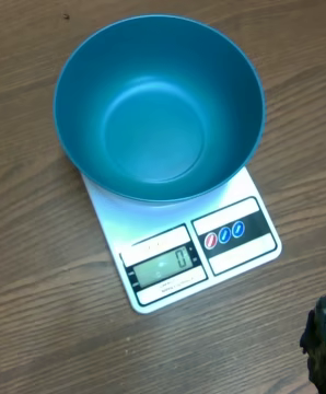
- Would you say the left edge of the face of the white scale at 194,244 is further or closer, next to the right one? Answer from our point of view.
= closer
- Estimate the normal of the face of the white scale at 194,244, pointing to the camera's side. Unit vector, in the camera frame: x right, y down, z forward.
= [0.10, -0.18, -0.98]
